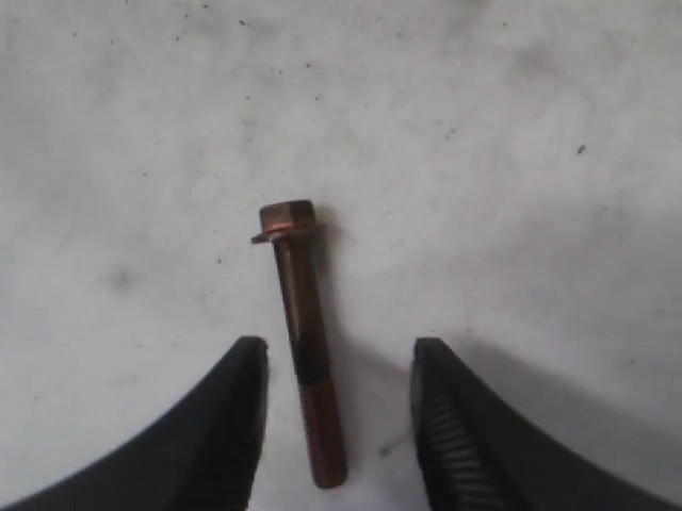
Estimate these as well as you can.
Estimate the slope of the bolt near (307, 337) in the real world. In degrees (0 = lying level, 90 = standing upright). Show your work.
Ends: lower (333, 487); upper (284, 202)
Axis, upper to lower (right, down, forward): x=0.17, y=0.98, z=0.06
Up: x=-0.33, y=0.01, z=-0.94
Result: 6 degrees

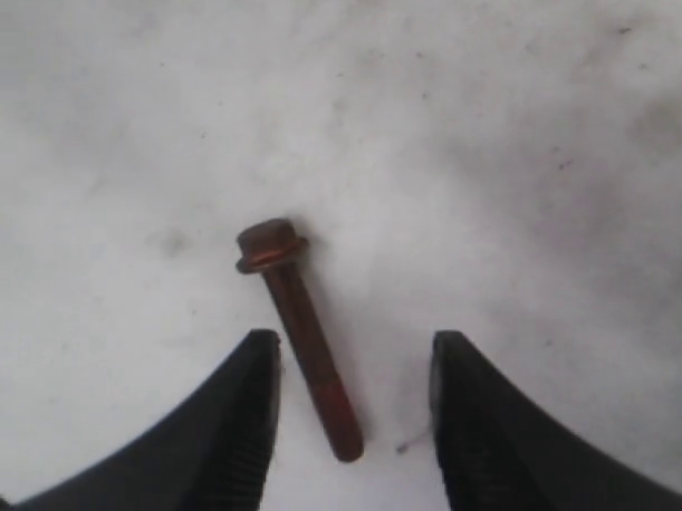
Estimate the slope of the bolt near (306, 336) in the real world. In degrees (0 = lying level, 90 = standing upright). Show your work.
Ends: upper (260, 223); lower (356, 459)
Axis, lower to upper (right, down, forward): x=-0.34, y=-0.90, z=-0.27
Up: x=-0.17, y=0.29, z=-0.94
Result: 3 degrees

